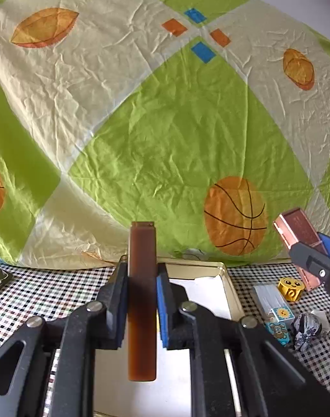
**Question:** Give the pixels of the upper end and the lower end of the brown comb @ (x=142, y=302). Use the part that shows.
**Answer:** (x=141, y=222) and (x=143, y=381)

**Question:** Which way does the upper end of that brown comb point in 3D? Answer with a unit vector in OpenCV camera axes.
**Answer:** [-0.06, -0.89, 0.45]

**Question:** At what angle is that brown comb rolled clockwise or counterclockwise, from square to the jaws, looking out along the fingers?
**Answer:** counterclockwise by 1 deg

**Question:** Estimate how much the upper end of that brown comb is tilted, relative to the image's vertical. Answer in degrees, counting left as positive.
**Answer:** 1

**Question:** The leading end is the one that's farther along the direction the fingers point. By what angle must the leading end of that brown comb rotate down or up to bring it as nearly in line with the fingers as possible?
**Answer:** turn it down by 51 deg

